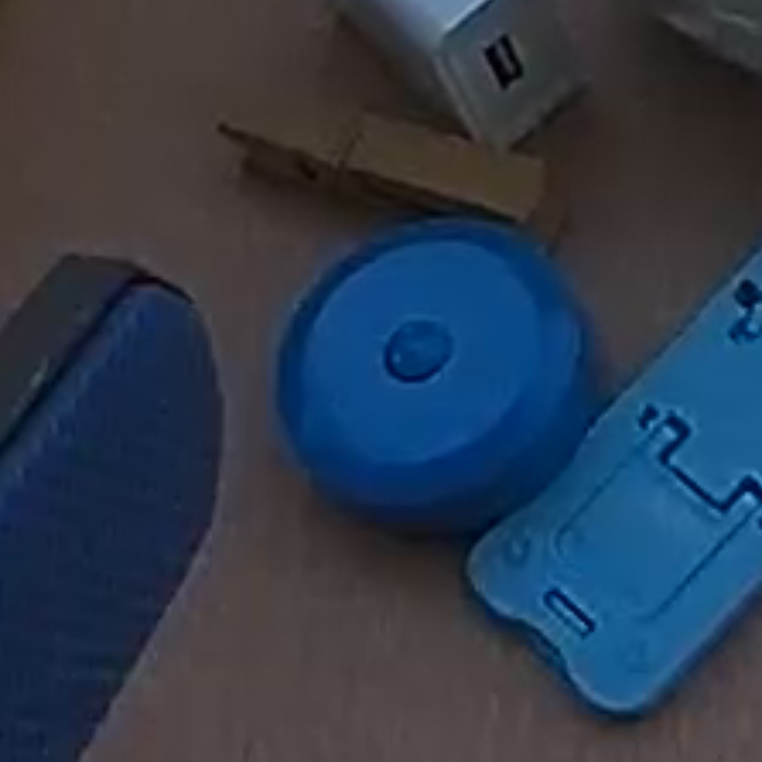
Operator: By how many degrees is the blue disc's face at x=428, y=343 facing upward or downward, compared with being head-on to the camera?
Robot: up by 30°
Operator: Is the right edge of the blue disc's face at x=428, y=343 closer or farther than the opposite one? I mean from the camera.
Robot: closer
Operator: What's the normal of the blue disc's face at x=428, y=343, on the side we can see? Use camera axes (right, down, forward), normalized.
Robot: [-0.40, -0.45, -0.80]
